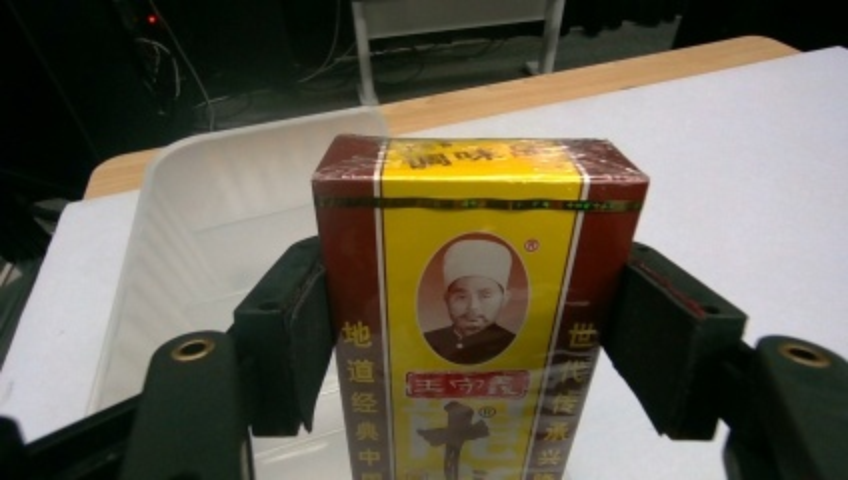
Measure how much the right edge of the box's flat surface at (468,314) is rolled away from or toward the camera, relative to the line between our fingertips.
0°
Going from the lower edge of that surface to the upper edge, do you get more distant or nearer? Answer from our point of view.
nearer
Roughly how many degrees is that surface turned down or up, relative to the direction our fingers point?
down by 8°
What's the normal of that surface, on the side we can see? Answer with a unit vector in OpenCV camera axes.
[0.01, 0.43, -0.90]
